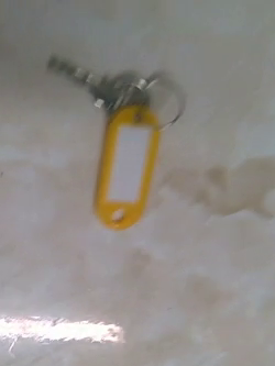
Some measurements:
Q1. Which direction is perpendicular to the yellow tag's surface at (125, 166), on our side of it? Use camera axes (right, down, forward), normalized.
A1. x=0.48, y=0.21, z=-0.85

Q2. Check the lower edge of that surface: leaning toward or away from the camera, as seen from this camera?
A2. Away

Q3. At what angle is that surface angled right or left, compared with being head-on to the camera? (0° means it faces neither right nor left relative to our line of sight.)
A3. 28 degrees right

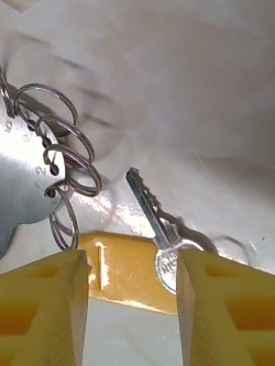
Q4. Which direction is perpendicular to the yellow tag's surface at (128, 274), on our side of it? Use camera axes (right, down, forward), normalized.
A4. x=-0.41, y=0.21, z=-0.89

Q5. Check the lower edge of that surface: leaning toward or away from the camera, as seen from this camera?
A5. Away

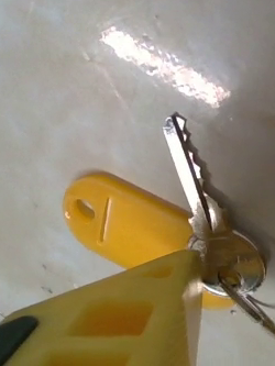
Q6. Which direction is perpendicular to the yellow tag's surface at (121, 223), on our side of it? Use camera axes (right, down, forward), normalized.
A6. x=-0.52, y=0.45, z=-0.72

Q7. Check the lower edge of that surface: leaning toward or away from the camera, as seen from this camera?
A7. Away

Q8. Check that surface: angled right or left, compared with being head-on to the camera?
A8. Left

